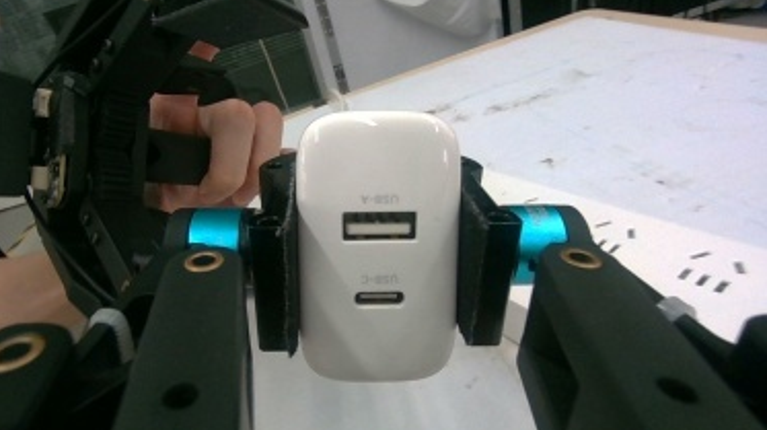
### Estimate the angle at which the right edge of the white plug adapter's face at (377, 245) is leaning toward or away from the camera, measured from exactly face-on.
3 degrees away

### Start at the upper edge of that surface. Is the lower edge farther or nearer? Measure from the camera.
Farther

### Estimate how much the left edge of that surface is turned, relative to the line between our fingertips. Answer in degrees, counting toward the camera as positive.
-3

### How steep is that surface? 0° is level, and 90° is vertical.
66 degrees

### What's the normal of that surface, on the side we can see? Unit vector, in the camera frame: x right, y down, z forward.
x=0.07, y=0.13, z=-0.99

